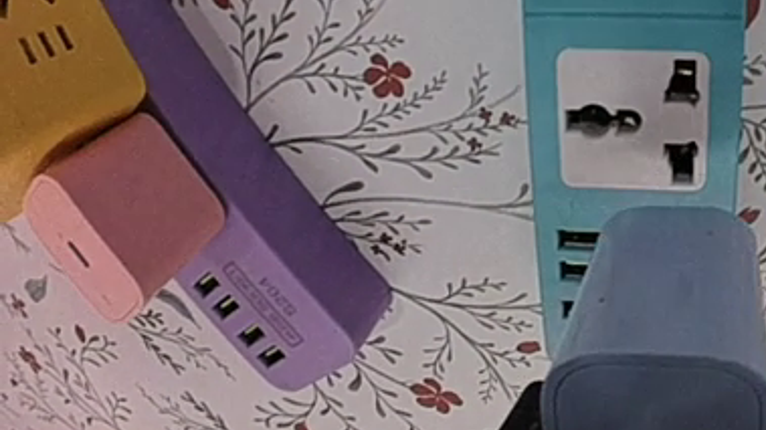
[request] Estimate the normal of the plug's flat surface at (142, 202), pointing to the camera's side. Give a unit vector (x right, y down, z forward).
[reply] x=0.68, y=-0.44, z=-0.59
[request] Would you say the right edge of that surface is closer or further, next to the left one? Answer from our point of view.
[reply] Further
